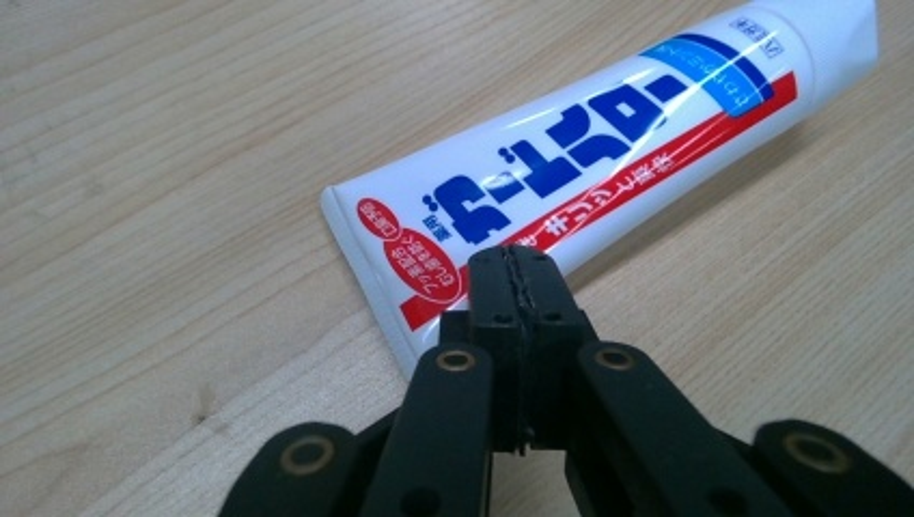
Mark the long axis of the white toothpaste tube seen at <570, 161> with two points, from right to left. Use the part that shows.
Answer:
<879, 17> and <348, 264>
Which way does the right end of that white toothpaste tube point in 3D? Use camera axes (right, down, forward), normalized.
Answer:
(0.90, -0.43, 0.09)
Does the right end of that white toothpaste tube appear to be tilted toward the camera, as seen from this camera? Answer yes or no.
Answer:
no
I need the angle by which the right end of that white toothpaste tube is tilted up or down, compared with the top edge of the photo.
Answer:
up by 25 deg
